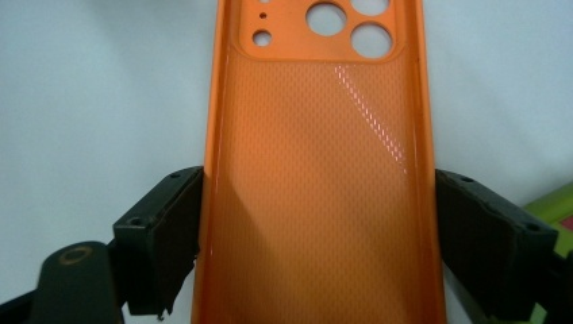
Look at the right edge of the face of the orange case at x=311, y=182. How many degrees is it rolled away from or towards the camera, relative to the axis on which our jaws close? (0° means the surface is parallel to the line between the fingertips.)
Towards by 2°
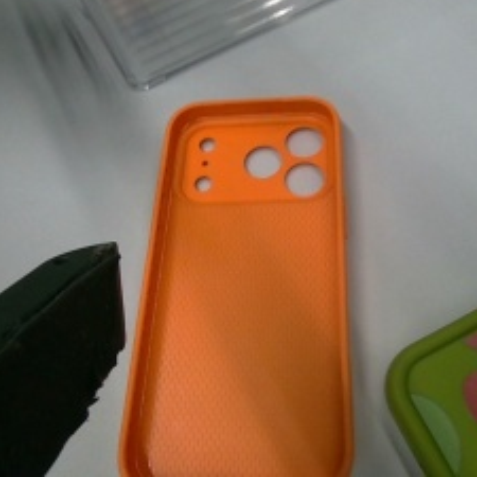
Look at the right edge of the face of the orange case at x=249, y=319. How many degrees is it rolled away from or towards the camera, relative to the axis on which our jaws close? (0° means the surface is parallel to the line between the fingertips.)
Towards by 6°
